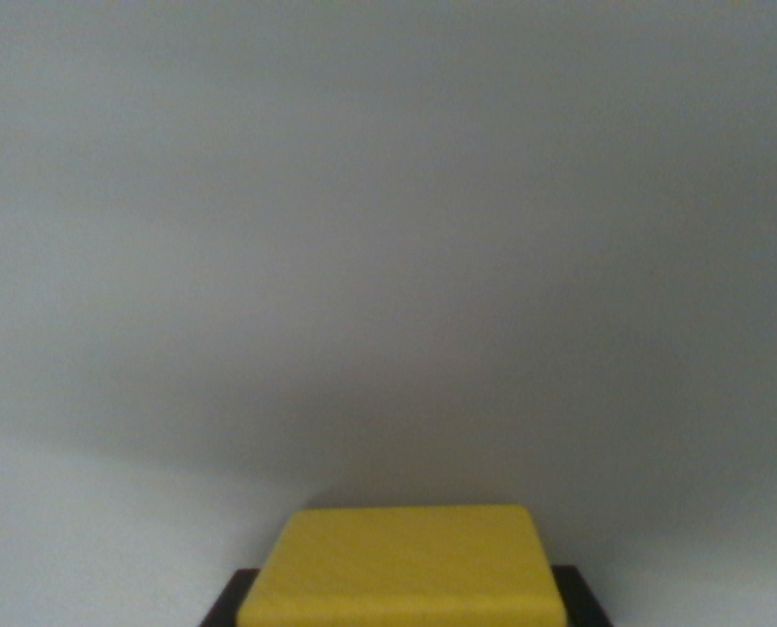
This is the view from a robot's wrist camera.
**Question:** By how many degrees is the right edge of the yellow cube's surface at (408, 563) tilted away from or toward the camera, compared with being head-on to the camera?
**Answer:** 3 degrees toward the camera

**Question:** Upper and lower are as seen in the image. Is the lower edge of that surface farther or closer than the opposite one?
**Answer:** Closer

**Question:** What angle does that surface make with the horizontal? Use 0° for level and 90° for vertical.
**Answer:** 82 degrees

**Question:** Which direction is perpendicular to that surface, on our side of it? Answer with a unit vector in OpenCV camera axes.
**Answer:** x=-0.03, y=-0.98, z=-0.19

